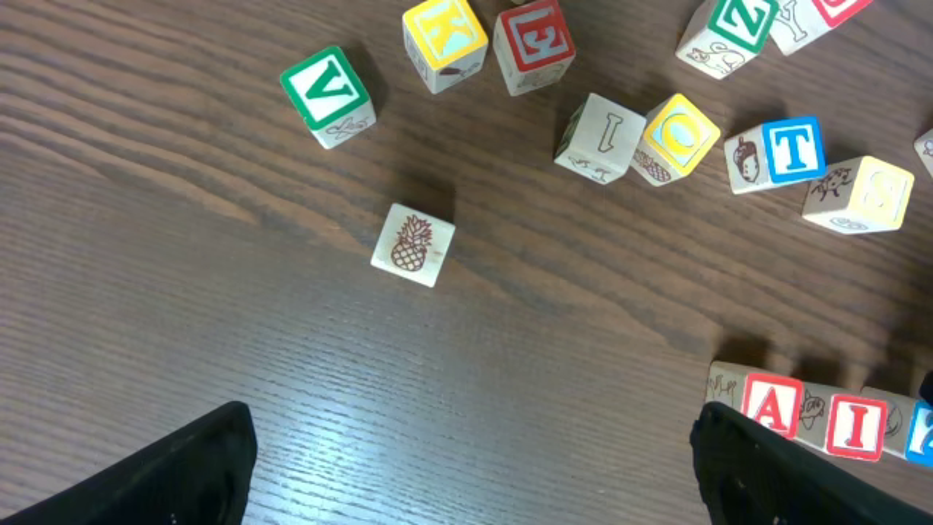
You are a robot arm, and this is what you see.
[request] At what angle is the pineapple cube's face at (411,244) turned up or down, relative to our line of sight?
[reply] up by 4 degrees
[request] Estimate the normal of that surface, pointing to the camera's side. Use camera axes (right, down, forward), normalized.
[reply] x=0.10, y=-0.03, z=-1.00
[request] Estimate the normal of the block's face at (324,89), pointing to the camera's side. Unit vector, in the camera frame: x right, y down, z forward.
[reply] x=0.09, y=-0.02, z=-1.00
